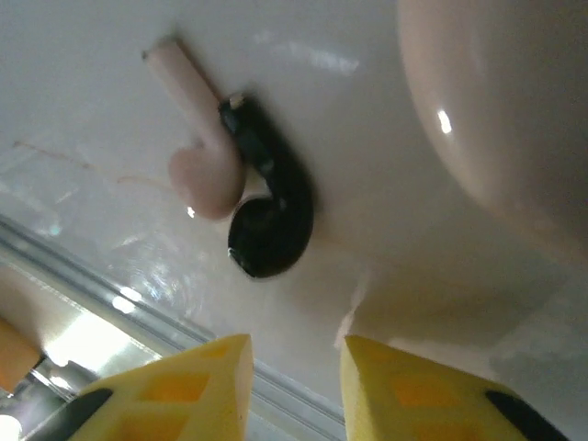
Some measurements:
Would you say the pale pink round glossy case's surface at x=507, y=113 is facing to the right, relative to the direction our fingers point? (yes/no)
no

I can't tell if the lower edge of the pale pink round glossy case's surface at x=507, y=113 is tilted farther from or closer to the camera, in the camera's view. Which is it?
farther from the camera

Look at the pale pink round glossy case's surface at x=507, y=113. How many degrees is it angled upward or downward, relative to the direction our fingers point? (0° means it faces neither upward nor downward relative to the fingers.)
downward by 19 deg

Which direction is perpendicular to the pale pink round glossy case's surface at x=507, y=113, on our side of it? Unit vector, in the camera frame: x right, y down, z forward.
[-0.45, 0.64, -0.63]

